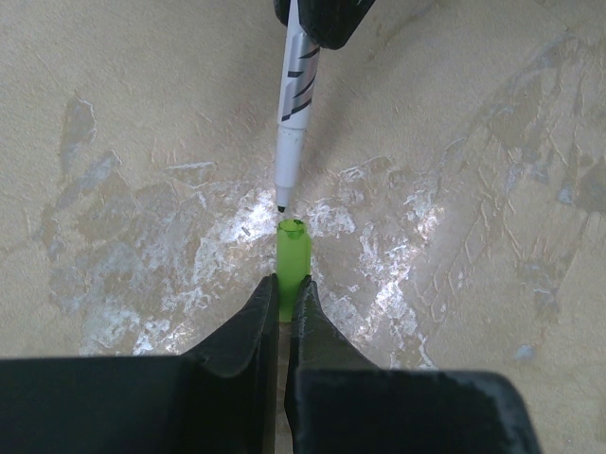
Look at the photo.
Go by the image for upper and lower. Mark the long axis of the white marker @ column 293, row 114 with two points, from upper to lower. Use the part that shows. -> column 306, row 1 and column 281, row 212
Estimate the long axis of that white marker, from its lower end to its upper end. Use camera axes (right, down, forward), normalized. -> x=0.13, y=-0.83, z=-0.54
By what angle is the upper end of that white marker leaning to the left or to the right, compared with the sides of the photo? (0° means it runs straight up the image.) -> 7 deg right
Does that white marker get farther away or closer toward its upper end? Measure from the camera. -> closer
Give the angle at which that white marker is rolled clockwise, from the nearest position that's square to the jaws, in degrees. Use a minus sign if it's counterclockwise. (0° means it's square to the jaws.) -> 7
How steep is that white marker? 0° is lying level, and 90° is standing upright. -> 41 deg
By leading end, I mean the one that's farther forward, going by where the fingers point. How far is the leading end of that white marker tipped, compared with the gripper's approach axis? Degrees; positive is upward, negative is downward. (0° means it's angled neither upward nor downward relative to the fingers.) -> 75
